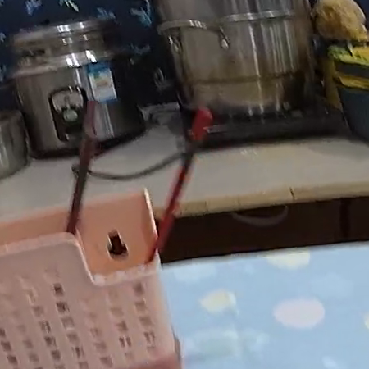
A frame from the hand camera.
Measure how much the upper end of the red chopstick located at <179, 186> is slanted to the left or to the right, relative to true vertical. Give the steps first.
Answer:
Ends: upper <205, 108>; lower <152, 264>
Axis, lower to upper (right, down, forward): [0.30, -0.86, -0.40]
Up: [-0.17, -0.93, -0.33]
Result: right by 27°
